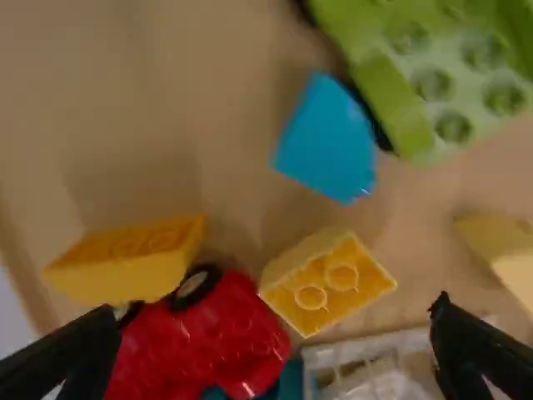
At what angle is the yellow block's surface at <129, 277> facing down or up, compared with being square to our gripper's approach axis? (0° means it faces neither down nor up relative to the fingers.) 7° up
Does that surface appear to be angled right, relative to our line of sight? no
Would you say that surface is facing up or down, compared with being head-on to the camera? down
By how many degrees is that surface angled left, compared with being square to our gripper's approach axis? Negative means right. 6
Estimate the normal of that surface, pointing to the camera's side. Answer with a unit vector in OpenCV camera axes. (-0.13, 0.32, -0.94)
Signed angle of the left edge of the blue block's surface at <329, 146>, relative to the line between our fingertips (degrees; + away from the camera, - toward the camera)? 6
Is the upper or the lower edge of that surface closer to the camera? upper
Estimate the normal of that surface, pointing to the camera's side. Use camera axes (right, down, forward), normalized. (-0.12, 0.42, -0.90)
